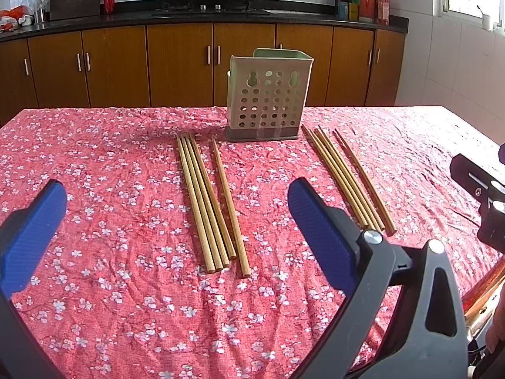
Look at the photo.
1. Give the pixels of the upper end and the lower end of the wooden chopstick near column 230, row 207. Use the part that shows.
column 212, row 137 and column 247, row 276
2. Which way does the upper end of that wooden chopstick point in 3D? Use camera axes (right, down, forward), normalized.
(-0.25, -0.64, 0.73)
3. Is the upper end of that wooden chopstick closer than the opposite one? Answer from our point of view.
no
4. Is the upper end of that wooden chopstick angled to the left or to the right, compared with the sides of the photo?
to the left
